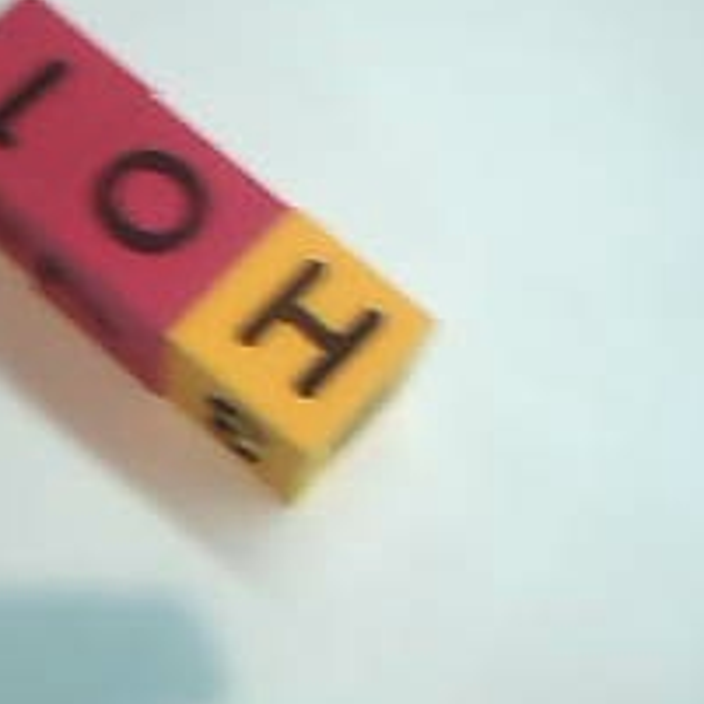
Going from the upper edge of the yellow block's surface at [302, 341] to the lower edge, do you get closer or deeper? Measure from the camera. closer
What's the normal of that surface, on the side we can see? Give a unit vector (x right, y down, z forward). (0.13, -0.32, -0.94)
